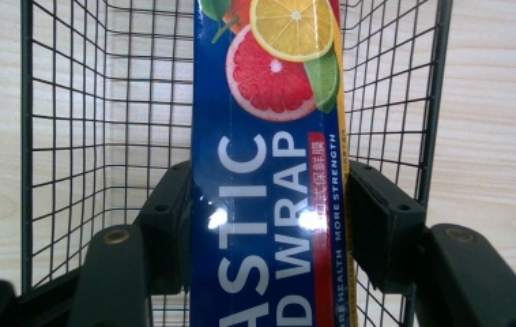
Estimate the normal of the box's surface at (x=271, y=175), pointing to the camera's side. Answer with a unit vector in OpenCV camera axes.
[0.08, -0.16, -0.98]
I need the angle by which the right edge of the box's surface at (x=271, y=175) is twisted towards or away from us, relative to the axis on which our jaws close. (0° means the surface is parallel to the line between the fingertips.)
1 degree away
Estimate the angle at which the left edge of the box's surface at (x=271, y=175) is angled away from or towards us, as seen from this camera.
7 degrees towards
